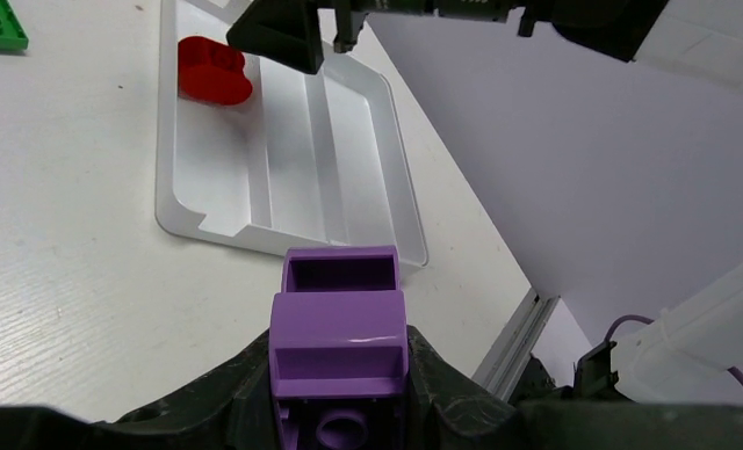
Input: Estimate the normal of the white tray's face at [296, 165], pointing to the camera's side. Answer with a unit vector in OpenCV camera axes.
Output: (0.66, -0.45, -0.60)
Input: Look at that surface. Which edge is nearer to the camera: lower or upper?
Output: the lower edge
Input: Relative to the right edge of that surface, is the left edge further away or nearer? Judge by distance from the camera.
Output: nearer
